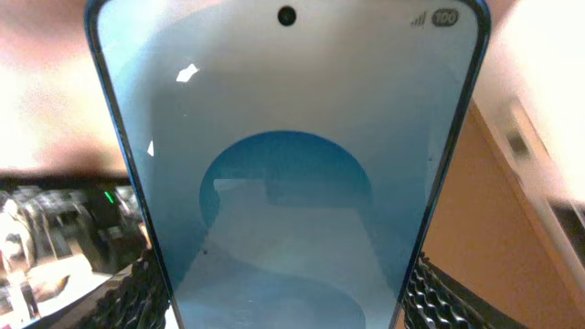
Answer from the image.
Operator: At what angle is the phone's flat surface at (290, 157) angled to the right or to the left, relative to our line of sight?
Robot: left by 1°
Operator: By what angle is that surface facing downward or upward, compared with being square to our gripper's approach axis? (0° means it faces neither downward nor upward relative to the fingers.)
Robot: down by 2°
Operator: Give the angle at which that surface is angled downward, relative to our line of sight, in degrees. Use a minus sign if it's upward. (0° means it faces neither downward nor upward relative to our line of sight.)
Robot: 27
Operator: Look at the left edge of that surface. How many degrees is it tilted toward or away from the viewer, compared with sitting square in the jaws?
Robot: 0°
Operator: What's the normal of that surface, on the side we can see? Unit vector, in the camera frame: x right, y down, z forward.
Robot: x=-0.01, y=0.47, z=-0.88
